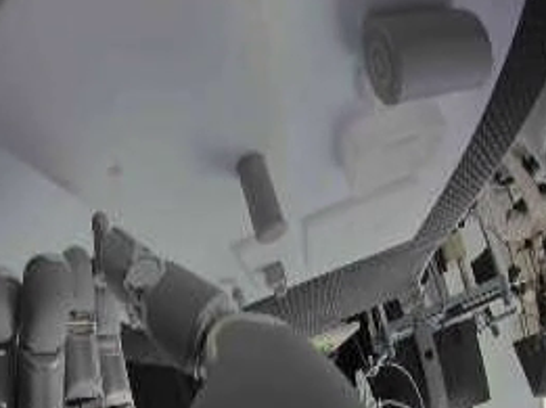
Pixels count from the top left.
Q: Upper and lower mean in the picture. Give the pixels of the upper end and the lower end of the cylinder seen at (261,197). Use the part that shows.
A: (247,154) and (273,240)
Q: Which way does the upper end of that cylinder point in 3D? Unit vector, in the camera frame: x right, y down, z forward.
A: [-0.30, -0.79, 0.54]
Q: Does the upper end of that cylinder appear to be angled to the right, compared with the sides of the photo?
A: no
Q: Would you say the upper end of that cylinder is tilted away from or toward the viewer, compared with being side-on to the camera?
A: away
